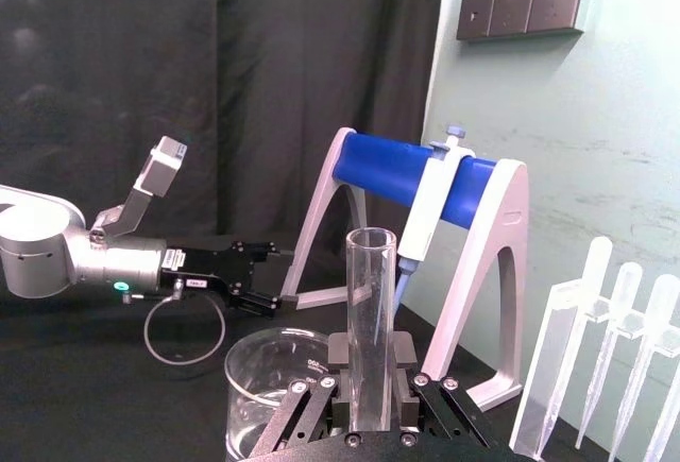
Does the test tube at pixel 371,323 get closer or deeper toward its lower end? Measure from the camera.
deeper
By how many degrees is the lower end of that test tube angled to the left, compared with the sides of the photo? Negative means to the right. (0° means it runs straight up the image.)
-1
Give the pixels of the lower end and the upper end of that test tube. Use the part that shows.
372,431 and 370,227
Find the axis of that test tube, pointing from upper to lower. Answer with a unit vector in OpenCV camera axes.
x=0.03, y=0.96, z=0.28
